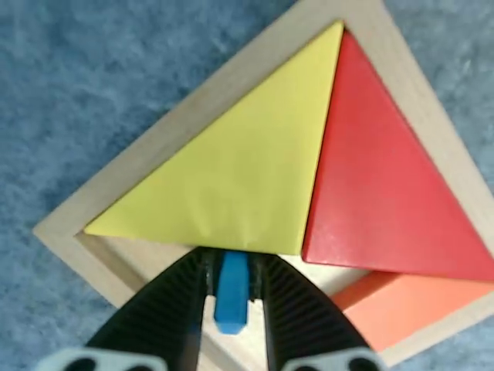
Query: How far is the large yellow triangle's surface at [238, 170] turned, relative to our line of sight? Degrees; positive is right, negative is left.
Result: -5
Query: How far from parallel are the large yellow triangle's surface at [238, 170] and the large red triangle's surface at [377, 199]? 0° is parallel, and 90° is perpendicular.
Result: 2°
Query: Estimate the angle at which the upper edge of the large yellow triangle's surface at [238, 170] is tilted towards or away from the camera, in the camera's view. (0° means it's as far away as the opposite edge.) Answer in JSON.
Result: {"direction": "towards", "degrees": 18}
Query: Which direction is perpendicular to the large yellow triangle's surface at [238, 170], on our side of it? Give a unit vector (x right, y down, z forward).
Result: (-0.07, 0.34, -0.94)
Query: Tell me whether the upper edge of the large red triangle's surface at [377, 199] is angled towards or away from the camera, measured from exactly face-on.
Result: Towards
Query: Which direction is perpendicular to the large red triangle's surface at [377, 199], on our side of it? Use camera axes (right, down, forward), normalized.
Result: (-0.05, 0.33, -0.94)
